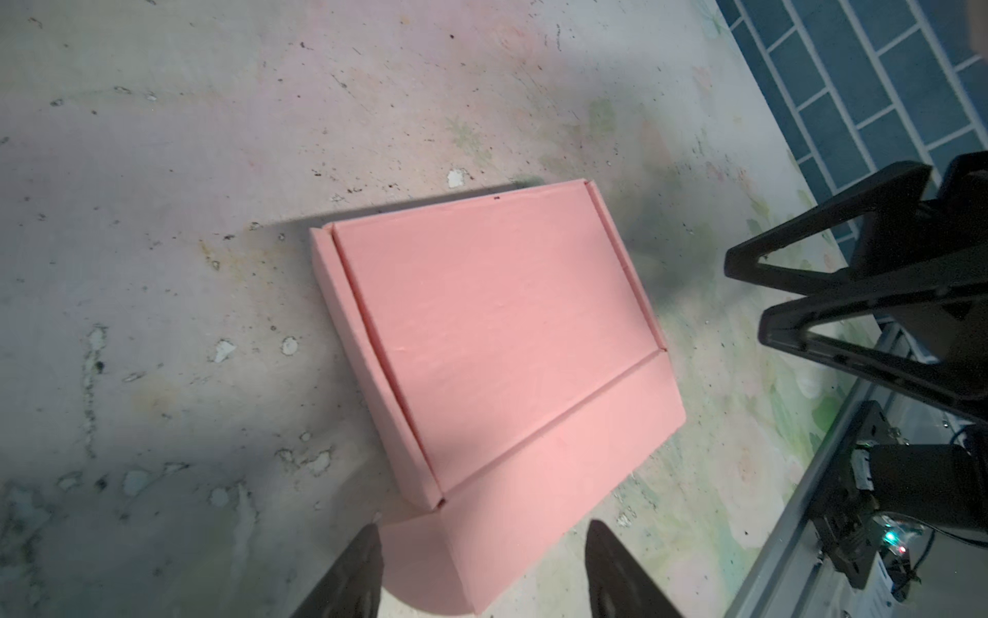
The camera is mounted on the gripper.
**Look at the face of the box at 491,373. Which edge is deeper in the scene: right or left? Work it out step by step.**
Normal (right, down, forward): x=0.48, y=-0.31, z=-0.82
Result: Right

